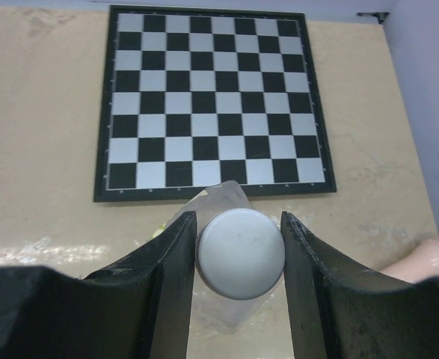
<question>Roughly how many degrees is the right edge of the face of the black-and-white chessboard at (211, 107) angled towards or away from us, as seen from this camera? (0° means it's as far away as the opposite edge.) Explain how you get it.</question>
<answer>Normal (right, down, forward): x=0.04, y=-0.33, z=-0.94
Result: 2 degrees away from us</answer>
